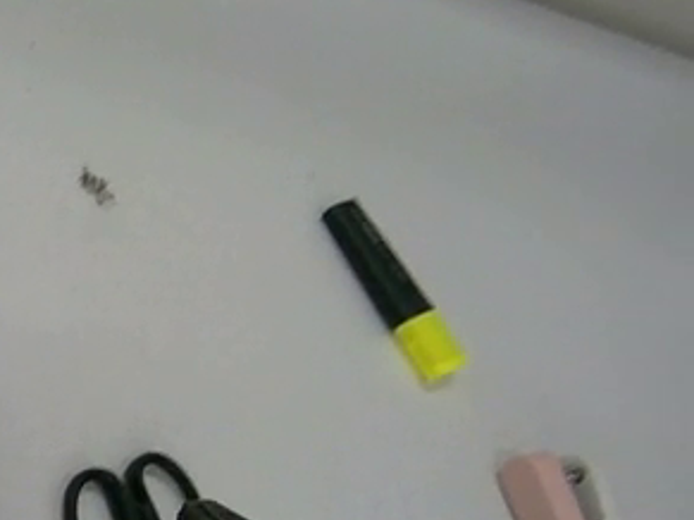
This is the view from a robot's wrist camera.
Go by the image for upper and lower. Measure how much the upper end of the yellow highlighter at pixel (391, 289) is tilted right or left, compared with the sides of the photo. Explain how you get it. Ends: upper (335, 204); lower (449, 376)
Result: 33° left
